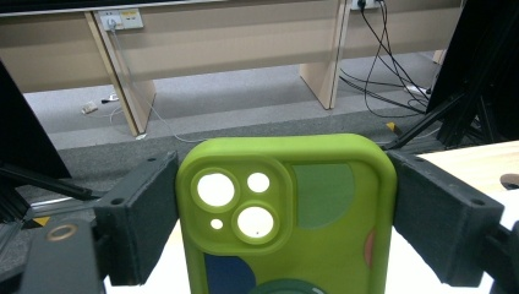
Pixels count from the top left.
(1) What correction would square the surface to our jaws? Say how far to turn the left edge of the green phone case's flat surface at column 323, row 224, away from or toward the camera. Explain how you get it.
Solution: Normal (right, down, forward): (-0.02, 0.20, -0.98)
Line between the fingertips: (1.00, 0.00, 0.00)
Result: turn it toward the camera by 1°
